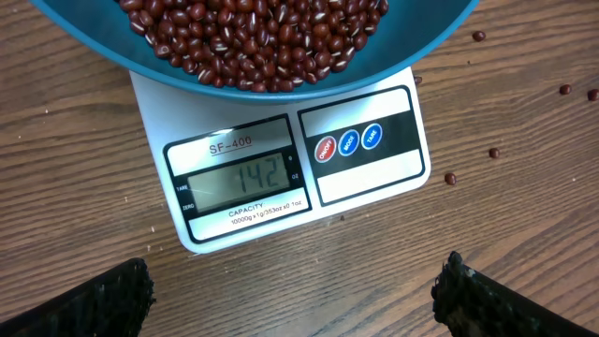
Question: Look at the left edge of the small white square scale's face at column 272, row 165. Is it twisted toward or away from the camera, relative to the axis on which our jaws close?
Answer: Toward

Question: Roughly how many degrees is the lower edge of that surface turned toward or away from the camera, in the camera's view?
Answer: 3 degrees away

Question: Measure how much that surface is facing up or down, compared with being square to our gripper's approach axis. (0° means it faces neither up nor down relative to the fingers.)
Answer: 22 degrees up

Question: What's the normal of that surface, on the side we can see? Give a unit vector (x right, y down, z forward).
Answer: (0.17, 0.07, -0.98)

